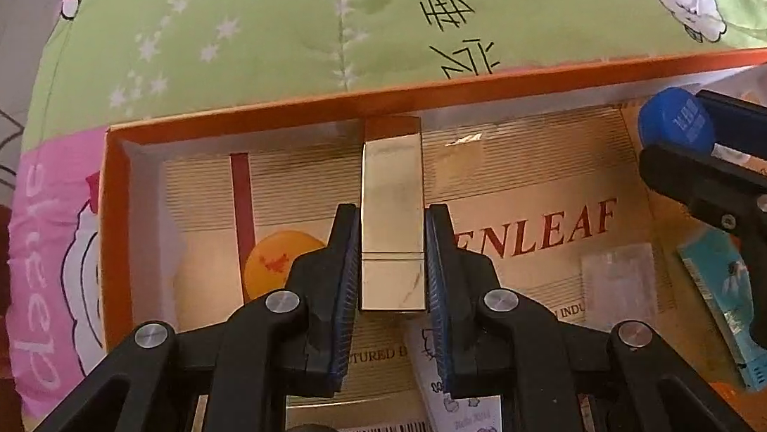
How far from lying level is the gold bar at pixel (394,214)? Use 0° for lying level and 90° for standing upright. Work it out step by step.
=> Ends: lower (393,311); upper (395,117)
Axis, upper to lower (right, down, forward): [-0.02, 0.97, -0.24]
Up: [0.00, -0.20, -0.98]
Result: 2°
